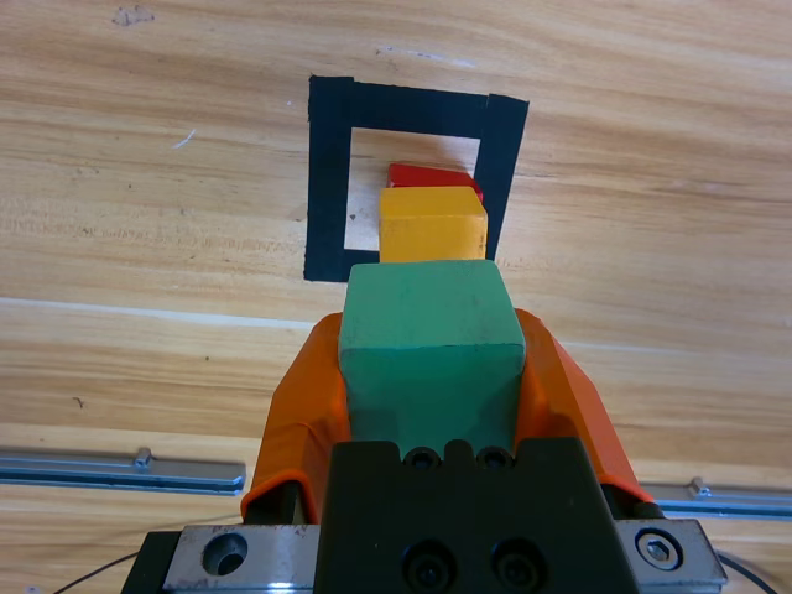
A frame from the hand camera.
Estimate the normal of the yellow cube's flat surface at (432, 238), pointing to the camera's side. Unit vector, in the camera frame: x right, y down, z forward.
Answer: (-0.01, 0.41, -0.91)
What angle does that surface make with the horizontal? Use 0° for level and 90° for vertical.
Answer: 4 degrees.
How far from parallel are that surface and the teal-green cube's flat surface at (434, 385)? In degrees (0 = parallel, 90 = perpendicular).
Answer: 5 degrees.
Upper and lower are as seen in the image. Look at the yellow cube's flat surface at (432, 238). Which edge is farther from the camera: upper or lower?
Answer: Lower.
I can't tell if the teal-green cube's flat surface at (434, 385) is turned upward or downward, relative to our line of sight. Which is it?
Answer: Down.
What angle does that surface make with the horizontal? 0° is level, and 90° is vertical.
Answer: 3 degrees.
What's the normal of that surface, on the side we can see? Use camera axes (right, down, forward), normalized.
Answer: (-0.01, 0.49, -0.87)
